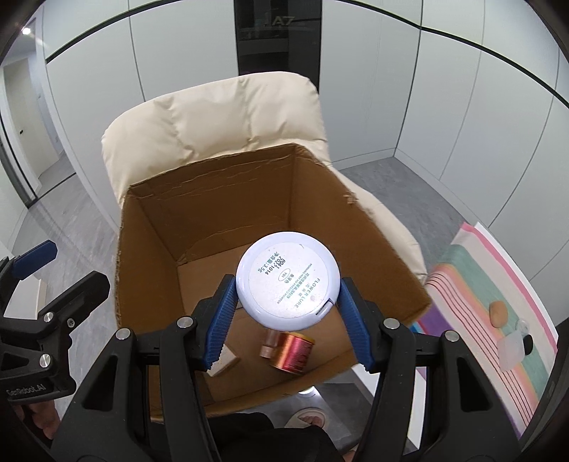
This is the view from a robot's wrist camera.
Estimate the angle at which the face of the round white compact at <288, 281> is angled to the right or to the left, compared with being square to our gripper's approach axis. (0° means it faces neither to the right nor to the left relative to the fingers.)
1 deg left
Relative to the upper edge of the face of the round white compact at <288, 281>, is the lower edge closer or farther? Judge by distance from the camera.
closer
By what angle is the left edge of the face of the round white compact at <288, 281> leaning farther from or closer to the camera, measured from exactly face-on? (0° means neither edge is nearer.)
0 deg
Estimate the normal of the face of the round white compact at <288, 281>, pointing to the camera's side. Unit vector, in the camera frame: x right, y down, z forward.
[-0.01, -0.45, -0.89]
